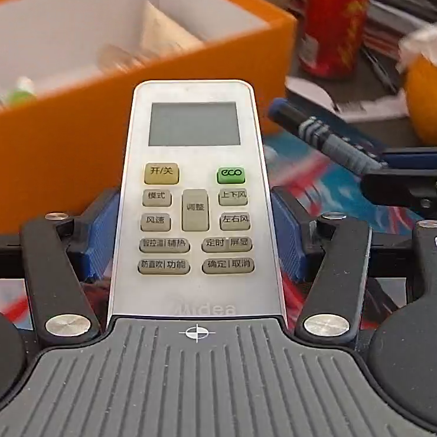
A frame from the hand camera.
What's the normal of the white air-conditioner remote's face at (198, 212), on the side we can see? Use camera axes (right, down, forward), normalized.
[0.04, -0.54, -0.84]
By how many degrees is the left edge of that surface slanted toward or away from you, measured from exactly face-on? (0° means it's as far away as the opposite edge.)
1 degree toward
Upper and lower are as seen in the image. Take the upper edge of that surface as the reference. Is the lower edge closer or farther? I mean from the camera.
closer
